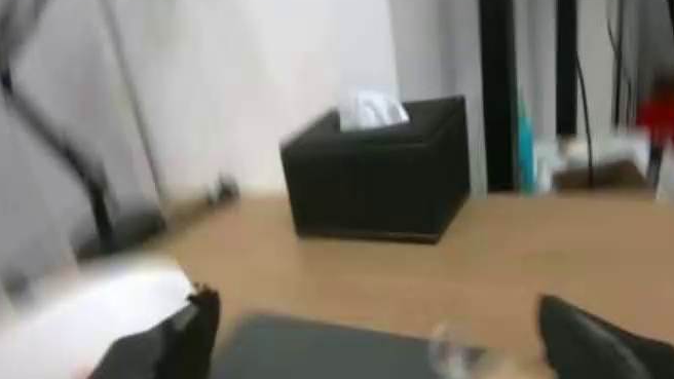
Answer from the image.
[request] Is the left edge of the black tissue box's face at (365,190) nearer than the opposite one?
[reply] no
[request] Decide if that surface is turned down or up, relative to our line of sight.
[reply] down
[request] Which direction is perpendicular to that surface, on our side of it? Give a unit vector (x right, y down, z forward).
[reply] x=-0.50, y=0.35, z=-0.79
